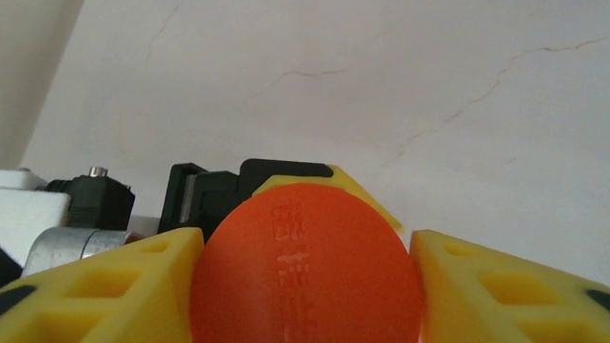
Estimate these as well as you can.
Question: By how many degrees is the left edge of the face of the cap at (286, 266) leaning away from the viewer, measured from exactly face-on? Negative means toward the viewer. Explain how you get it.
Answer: Normal (right, down, forward): x=-0.05, y=-0.21, z=-0.98
Result: 5

